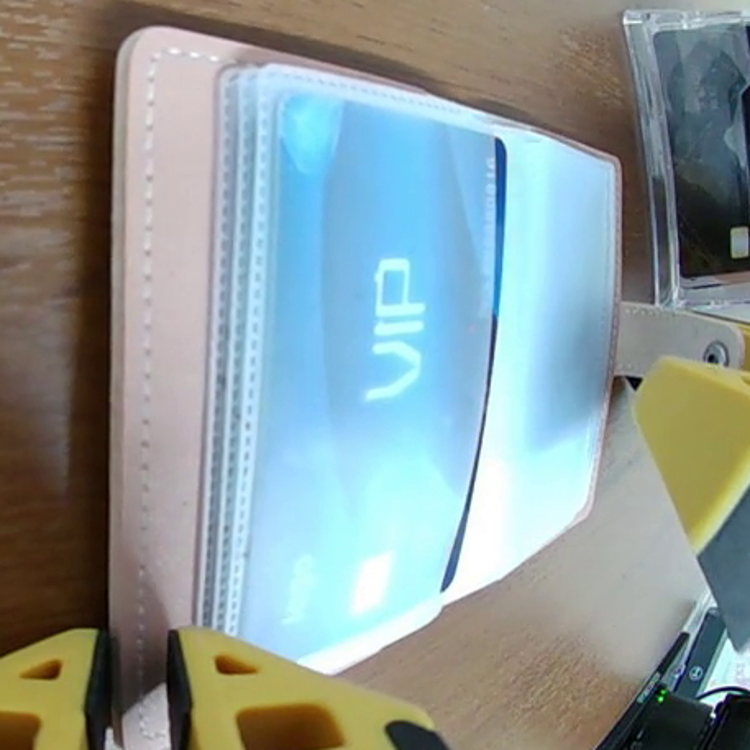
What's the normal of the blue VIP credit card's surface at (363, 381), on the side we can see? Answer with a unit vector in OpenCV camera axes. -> [0.72, 0.19, -0.66]
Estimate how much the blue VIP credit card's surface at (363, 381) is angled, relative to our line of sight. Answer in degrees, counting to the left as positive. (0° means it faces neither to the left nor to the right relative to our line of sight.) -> -47
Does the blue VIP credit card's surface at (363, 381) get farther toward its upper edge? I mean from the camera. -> Nope
